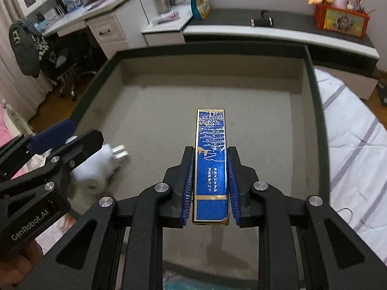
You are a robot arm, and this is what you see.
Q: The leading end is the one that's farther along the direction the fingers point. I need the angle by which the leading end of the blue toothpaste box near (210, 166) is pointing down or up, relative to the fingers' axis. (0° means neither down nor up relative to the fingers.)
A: 31 degrees up
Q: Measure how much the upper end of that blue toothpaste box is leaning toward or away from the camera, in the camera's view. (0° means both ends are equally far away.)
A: 28 degrees away from the camera
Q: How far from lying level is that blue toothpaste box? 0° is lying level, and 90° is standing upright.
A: 5 degrees
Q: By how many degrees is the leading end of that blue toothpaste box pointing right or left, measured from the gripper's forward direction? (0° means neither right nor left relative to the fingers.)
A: 1 degree right
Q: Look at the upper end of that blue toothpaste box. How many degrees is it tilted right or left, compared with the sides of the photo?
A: 1 degree right
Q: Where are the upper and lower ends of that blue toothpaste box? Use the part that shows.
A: (211, 109) and (209, 223)
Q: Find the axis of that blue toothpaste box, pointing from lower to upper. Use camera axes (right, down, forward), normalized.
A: [0.07, -0.85, 0.53]
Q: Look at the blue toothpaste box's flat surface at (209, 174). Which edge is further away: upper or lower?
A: The upper edge
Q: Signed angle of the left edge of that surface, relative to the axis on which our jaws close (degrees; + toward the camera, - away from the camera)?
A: 0
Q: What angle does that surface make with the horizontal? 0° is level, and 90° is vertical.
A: 11 degrees
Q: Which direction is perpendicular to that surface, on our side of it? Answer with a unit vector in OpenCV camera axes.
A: [-0.07, -0.53, -0.84]
